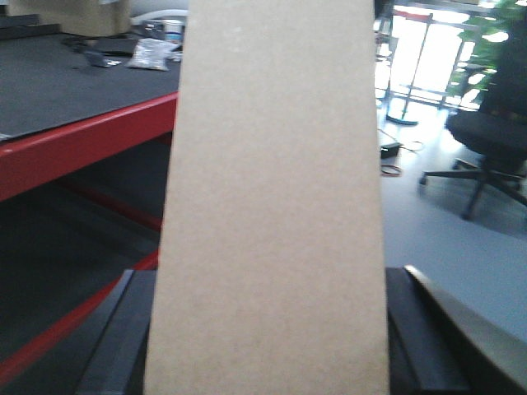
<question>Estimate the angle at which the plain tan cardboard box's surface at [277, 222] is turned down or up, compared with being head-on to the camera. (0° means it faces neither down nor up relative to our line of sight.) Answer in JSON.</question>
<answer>{"direction": "up", "degrees": 9}</answer>
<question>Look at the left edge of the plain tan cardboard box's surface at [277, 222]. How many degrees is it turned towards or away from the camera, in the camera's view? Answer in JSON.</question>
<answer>{"direction": "towards", "degrees": 4}</answer>
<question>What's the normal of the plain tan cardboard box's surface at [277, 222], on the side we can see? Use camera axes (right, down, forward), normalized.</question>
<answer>x=0.04, y=-0.21, z=-0.98</answer>
